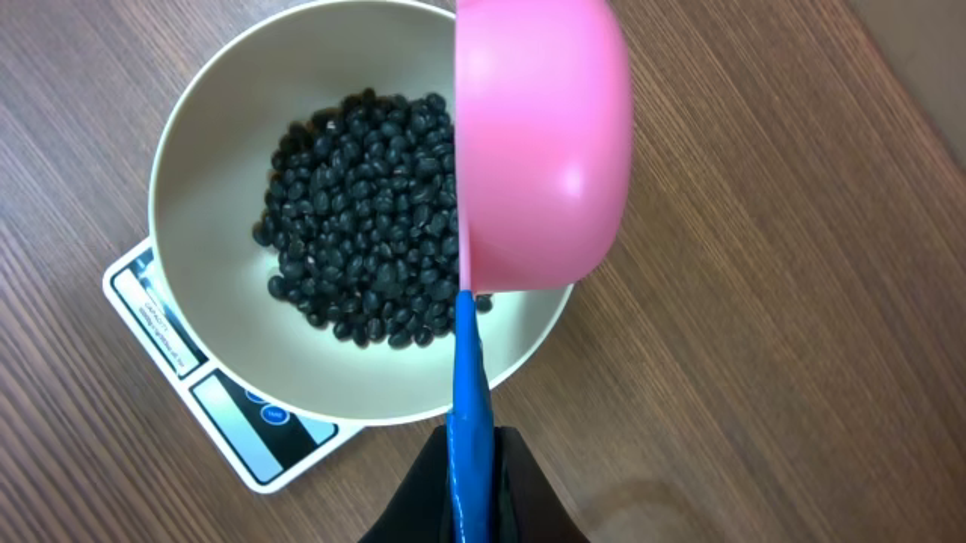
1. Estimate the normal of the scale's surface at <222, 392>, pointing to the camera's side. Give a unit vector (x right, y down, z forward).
[-0.01, 0.04, -1.00]
